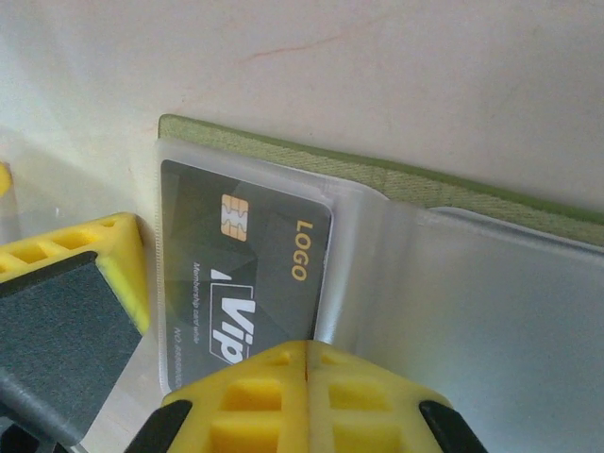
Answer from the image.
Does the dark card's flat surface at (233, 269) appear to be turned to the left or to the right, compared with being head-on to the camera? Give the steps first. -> Normal (right, down, forward): x=-0.51, y=0.24, z=-0.82
Result: To the left.
